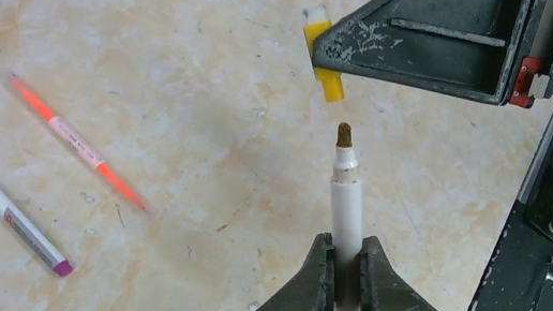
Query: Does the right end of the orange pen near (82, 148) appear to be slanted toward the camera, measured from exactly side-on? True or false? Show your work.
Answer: Ends: right (144, 209); left (8, 76)
Axis, left to right (right, down, forward): [0.70, 0.70, -0.14]
Result: True
